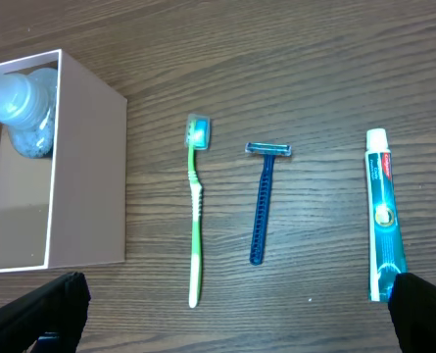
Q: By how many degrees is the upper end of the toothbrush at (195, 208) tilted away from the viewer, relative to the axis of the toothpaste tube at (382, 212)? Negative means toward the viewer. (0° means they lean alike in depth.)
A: 4
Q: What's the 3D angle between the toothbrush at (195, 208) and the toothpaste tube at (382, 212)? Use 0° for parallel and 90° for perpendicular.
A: 4°.
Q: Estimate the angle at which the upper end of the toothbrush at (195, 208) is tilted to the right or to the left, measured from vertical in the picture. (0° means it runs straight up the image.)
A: Left by 1°.
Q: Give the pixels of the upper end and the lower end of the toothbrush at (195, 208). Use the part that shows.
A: (194, 114) and (197, 308)
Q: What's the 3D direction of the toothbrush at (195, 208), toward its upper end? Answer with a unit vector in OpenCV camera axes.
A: x=-0.03, y=-0.98, z=0.21
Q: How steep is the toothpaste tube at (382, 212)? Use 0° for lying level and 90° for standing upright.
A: 5°.
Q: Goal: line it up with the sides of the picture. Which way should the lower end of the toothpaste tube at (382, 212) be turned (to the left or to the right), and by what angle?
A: Turn it left by 6°.
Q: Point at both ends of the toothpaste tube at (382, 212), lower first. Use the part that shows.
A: (391, 302) and (374, 129)
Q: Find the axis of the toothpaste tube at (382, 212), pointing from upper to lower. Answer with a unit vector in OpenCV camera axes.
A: x=0.03, y=0.99, z=-0.14
